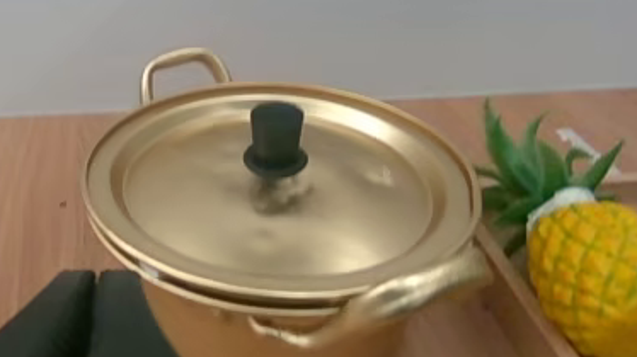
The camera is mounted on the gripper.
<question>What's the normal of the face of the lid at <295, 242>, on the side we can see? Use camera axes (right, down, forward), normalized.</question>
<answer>(0.07, -0.85, -0.52)</answer>
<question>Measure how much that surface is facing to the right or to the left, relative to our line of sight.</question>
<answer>Right by 6°.</answer>
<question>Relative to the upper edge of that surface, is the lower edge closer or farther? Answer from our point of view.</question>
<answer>Closer.</answer>
